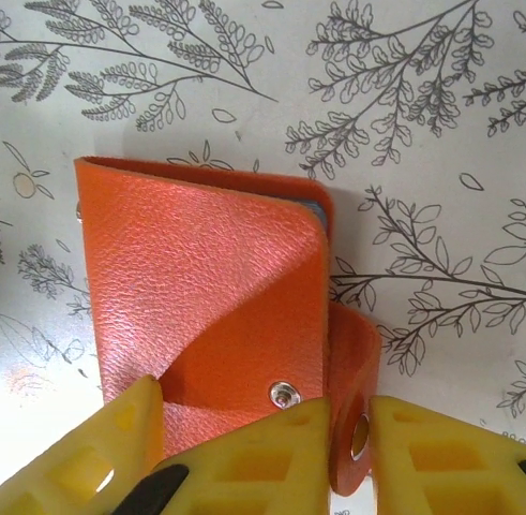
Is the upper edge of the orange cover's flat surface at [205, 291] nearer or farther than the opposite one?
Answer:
Nearer.
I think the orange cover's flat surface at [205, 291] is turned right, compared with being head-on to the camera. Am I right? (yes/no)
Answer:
No.
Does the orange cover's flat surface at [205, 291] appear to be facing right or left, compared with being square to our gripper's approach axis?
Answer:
Left.
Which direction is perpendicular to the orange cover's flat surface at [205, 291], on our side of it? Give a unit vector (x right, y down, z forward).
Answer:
(-0.49, 0.29, -0.82)
